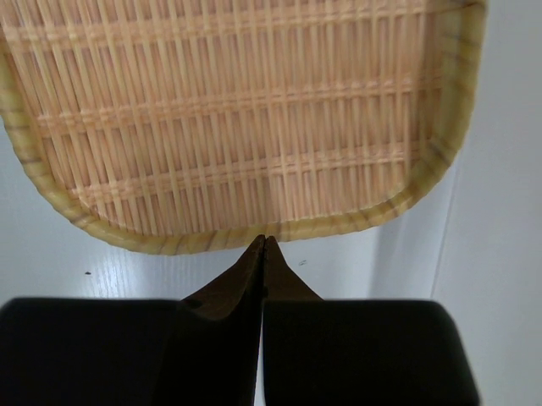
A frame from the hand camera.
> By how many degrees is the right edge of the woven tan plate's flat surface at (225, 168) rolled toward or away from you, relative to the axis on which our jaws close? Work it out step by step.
Normal (right, down, forward): (0.18, 0.23, -0.96)
Line between the fingertips: (1.00, 0.00, -0.03)
Result: Away by 12 degrees.
